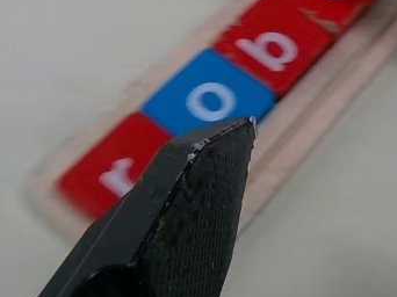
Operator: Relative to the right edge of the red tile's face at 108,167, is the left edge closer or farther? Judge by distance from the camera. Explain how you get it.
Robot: Normal (right, down, forward): (-0.25, -0.36, -0.90)
Result: farther
